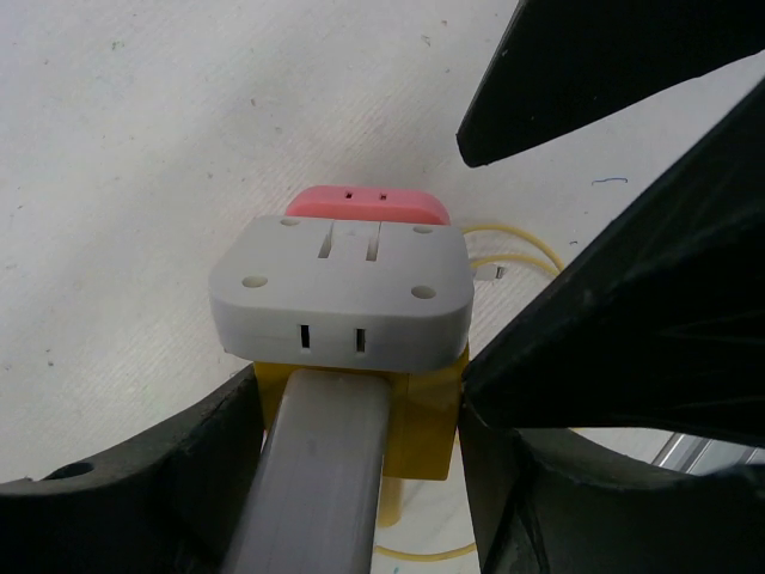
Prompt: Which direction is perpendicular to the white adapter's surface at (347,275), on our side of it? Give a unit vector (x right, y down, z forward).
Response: x=0.03, y=-0.84, z=-0.55

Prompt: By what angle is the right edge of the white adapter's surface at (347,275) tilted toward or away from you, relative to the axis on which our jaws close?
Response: 1 degree away

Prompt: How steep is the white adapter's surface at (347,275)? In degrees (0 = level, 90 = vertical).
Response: 56 degrees

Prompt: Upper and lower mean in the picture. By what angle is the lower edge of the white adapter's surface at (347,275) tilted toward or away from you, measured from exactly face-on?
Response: 58 degrees toward

